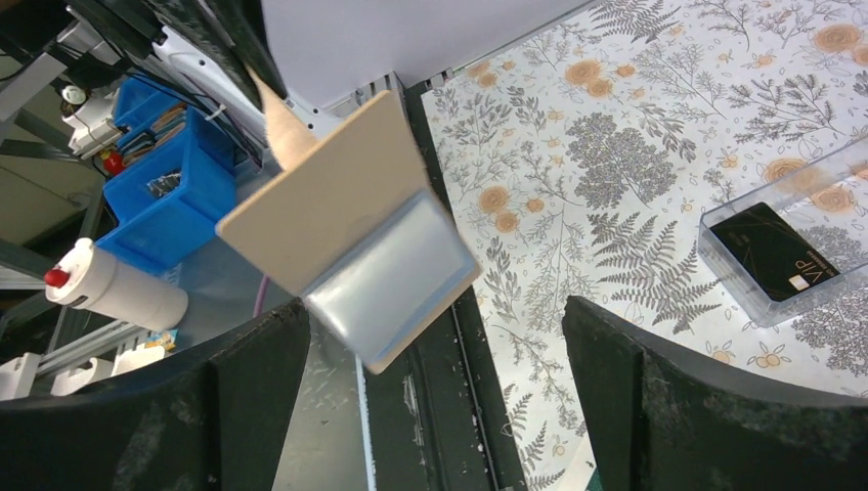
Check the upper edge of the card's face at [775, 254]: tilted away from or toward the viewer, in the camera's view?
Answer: away
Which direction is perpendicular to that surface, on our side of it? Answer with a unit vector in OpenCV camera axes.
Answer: x=-0.40, y=-0.48, z=-0.78
